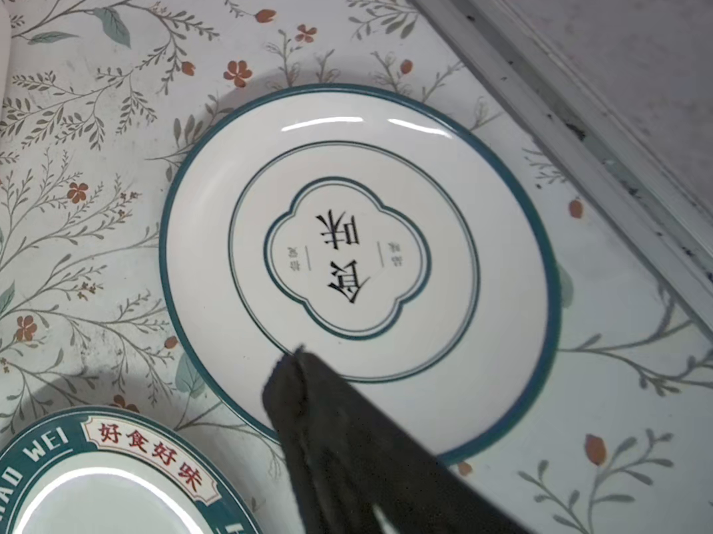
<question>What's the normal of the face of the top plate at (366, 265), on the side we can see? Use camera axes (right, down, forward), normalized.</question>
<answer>(0.22, 0.03, -0.98)</answer>
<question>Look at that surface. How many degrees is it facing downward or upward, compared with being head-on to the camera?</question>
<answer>Down by 2 degrees</answer>
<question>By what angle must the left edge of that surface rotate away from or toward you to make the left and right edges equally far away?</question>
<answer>Turn it away from me by 14 degrees</answer>
